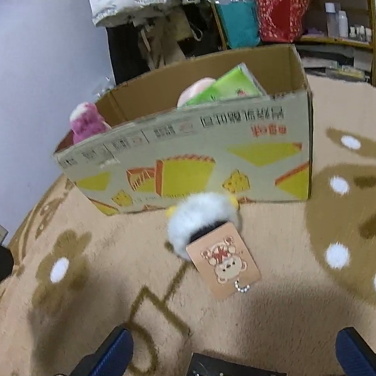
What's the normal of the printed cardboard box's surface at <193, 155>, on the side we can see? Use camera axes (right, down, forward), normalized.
x=-0.19, y=0.76, z=-0.62

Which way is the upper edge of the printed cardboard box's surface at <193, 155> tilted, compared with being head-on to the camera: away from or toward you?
toward me

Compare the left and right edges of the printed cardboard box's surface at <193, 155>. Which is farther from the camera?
the left edge

